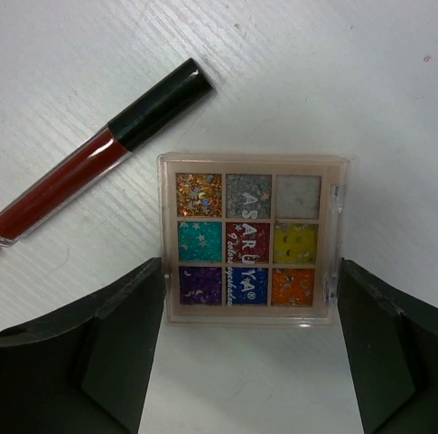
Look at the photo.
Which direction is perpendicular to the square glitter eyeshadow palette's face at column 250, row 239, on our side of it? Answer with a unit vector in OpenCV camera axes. [-0.06, 0.27, -0.96]
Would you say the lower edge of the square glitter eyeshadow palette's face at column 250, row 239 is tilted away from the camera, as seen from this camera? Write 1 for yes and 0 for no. 1
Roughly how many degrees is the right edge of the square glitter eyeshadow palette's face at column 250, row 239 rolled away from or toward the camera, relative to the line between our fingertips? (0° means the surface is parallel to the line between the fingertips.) 2 degrees away
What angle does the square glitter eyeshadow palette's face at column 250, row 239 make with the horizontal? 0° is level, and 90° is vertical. 1 degree
